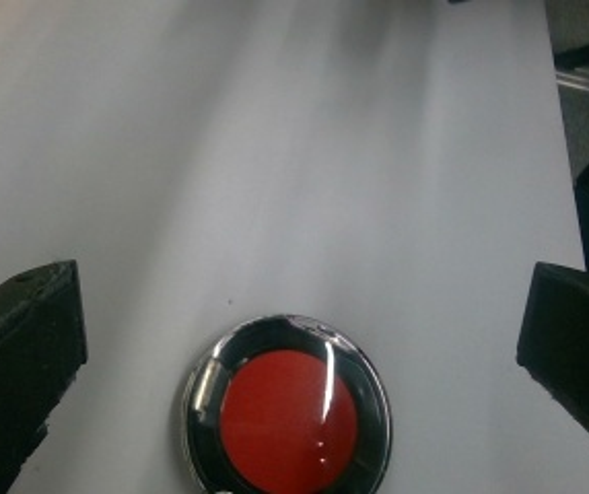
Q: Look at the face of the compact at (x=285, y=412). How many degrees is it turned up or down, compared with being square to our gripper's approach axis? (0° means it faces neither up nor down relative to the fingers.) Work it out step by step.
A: Normal (right, down, forward): x=0.16, y=-0.44, z=-0.89
Fingers: x=-0.07, y=-0.30, z=0.95
Result: Up by 44 degrees.
